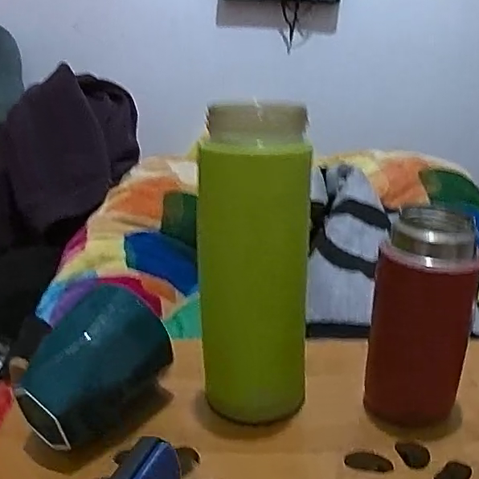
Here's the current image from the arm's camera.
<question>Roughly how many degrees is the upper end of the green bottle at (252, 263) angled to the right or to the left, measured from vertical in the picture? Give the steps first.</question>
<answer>Ends: upper (261, 103); lower (253, 423)
Result: To the right by 1°</answer>
